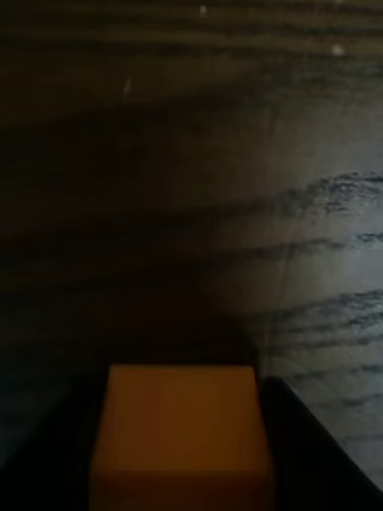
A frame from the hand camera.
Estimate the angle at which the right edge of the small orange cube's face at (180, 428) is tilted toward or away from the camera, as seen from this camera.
Toward by 1°
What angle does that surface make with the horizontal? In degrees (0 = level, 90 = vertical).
82°
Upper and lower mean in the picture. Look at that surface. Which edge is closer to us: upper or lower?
Lower
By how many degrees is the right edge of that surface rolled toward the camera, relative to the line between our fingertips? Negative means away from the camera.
0
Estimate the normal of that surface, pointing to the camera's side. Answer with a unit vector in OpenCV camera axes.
(0.00, -0.88, -0.47)
